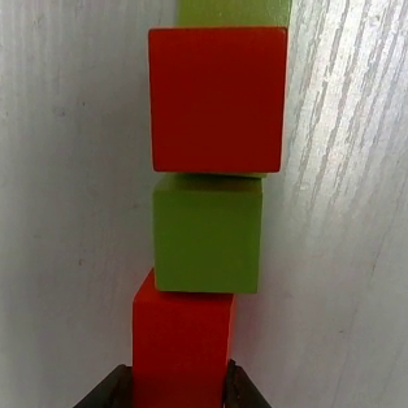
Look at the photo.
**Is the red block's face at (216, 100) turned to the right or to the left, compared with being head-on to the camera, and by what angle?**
Left by 3 degrees

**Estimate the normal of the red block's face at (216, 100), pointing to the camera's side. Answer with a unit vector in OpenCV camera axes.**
[-0.07, 0.21, -0.98]

